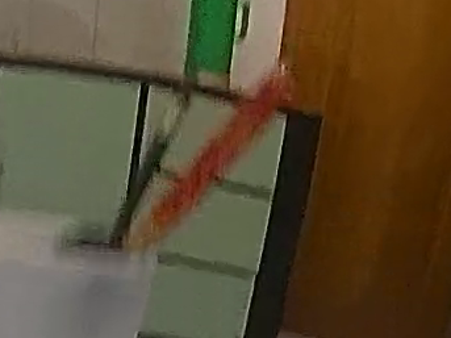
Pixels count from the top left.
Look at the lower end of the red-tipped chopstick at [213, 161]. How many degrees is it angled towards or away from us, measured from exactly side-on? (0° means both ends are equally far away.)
Away by 11 degrees
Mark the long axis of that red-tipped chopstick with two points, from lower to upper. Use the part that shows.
[135, 252] and [291, 72]
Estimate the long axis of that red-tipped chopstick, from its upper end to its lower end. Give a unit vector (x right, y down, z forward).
x=-0.63, y=0.75, z=0.19
